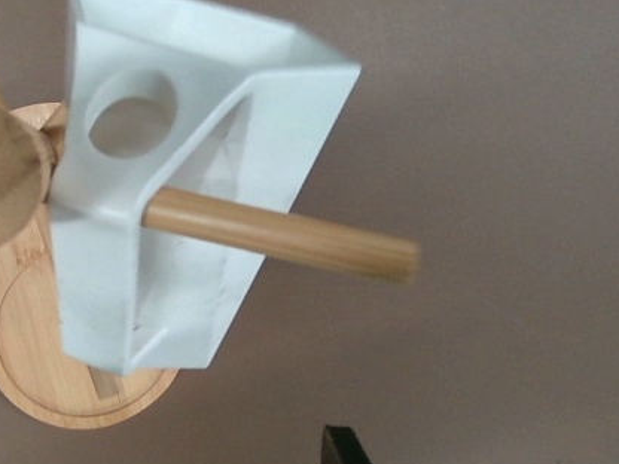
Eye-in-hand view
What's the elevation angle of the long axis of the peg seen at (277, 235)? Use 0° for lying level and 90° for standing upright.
23°

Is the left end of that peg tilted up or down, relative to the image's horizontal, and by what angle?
13° up

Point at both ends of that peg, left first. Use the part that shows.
(145, 205) and (418, 267)

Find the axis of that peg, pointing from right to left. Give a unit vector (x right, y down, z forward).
x=-0.97, y=-0.22, z=-0.02

